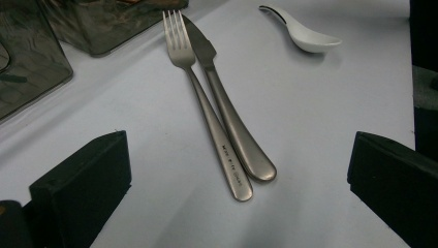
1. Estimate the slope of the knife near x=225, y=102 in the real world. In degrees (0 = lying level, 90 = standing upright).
1°
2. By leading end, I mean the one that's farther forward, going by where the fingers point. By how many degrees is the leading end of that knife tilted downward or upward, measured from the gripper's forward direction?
34° up
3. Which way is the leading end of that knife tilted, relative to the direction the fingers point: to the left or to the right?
Left
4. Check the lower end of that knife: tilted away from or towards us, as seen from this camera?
Towards
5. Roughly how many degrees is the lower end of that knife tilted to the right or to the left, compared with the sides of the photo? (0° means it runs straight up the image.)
23° right
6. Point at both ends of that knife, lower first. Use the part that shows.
x=260, y=185 and x=187, y=14
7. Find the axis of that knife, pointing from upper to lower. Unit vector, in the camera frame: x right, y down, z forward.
(0.28, 0.75, -0.59)
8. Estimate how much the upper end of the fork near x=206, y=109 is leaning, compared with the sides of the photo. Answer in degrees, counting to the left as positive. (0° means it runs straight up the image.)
24
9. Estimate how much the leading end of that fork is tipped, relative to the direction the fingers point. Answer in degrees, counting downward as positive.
-35
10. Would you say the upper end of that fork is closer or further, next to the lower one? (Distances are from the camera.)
Further
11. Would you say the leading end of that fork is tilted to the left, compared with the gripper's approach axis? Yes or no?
Yes
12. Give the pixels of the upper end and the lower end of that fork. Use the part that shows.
x=164, y=11 and x=246, y=200
